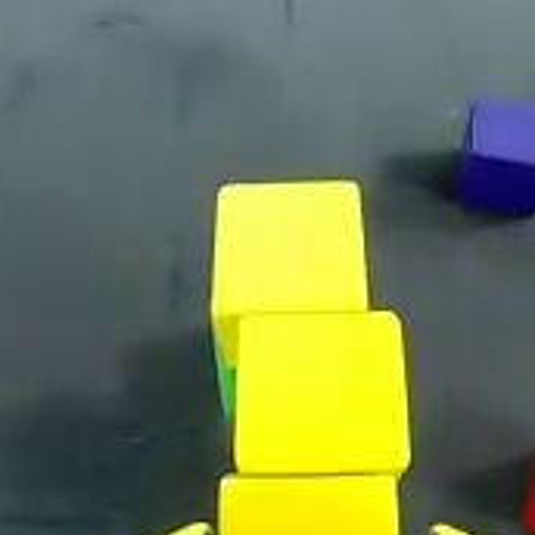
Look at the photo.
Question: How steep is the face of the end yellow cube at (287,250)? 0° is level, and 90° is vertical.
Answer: 1 deg

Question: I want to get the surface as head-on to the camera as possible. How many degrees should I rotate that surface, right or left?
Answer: turn it right by 1 deg

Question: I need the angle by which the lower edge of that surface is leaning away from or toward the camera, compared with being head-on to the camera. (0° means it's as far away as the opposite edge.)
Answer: toward the camera by 31 deg

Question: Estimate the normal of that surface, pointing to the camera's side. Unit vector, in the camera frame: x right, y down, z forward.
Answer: (-0.05, -0.50, -0.87)

